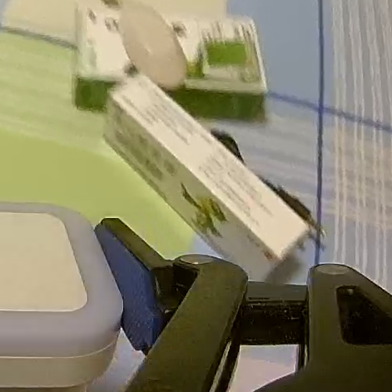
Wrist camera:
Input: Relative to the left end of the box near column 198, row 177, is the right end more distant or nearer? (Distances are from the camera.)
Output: nearer
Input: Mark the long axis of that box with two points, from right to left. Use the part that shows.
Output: column 285, row 260 and column 110, row 94
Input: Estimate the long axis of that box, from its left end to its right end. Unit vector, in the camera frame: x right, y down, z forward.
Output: (0.71, 0.67, -0.21)
